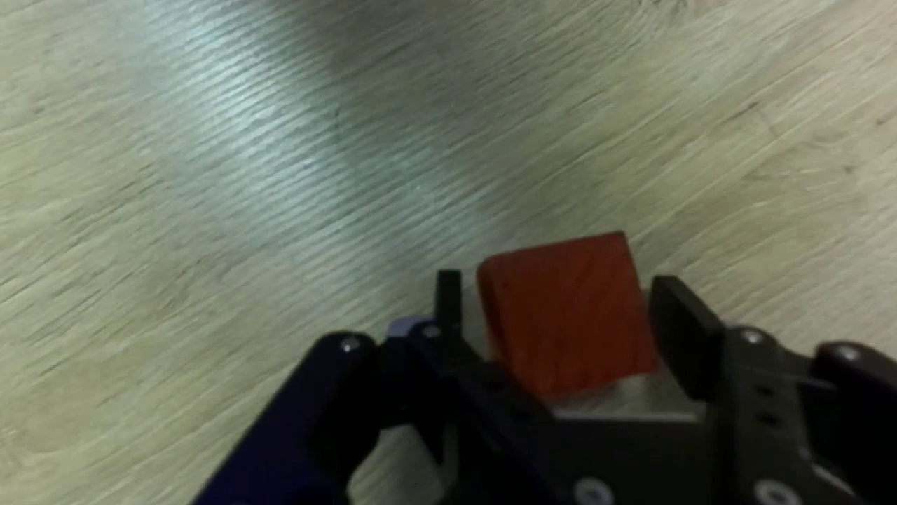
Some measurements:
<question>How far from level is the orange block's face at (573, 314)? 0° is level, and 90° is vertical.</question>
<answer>1 deg.</answer>
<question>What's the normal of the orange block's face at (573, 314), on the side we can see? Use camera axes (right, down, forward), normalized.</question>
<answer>(0.03, -0.14, -0.99)</answer>
